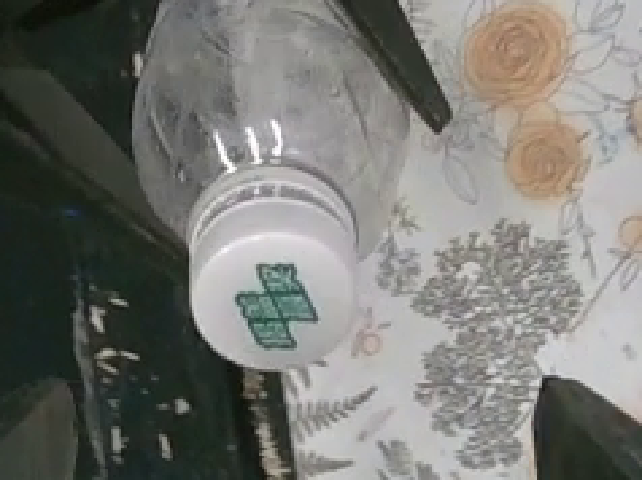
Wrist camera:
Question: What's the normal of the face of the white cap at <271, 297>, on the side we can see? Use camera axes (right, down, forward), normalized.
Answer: x=0.04, y=0.47, z=-0.88

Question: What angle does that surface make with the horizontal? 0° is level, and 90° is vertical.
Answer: 47°

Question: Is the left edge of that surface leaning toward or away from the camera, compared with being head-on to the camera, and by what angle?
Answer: 0°

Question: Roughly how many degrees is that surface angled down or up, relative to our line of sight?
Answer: 31° down

